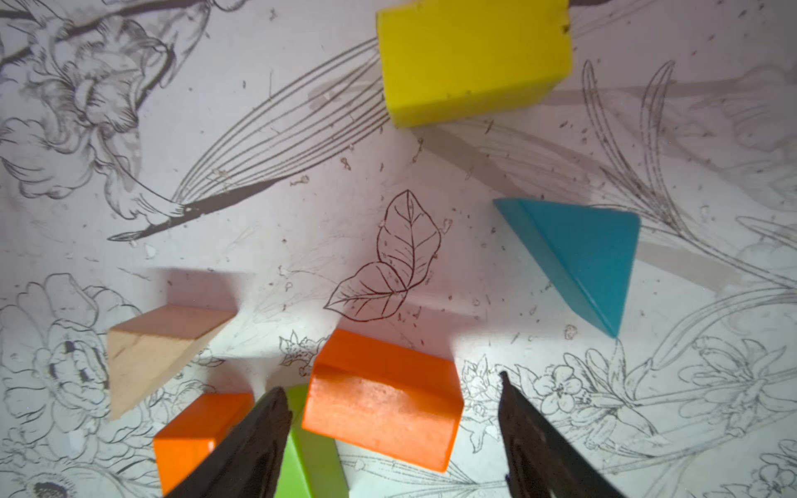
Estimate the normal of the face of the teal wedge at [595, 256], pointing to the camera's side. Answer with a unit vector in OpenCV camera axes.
x=-0.08, y=0.14, z=-0.99
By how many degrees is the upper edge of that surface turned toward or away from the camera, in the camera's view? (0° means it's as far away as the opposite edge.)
11° toward the camera
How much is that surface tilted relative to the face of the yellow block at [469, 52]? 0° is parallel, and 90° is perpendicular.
0°
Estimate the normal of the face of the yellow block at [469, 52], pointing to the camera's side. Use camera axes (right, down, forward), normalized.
x=-0.08, y=0.15, z=-0.99
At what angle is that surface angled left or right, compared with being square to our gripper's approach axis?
6° left
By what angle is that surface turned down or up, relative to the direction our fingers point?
19° up
